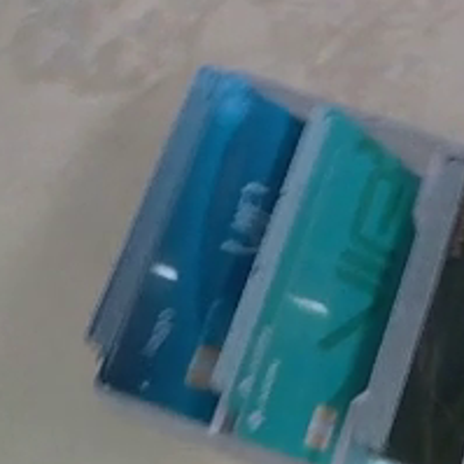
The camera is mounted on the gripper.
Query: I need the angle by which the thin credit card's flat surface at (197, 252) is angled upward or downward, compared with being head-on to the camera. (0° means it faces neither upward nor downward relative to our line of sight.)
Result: Down by 1°.
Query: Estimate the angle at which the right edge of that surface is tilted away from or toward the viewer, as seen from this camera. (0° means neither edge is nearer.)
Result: Away by 26°.
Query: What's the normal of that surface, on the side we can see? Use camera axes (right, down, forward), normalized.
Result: x=0.47, y=-0.01, z=-0.88
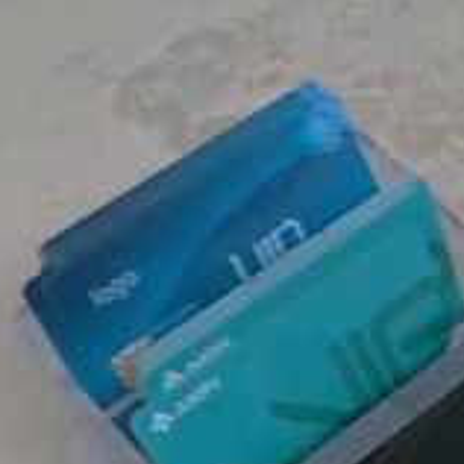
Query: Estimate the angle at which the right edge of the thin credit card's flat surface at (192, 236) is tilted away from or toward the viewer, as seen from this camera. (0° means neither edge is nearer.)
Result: Away by 23°.
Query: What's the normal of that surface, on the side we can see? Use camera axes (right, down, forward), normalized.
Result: x=0.42, y=-0.12, z=-0.90
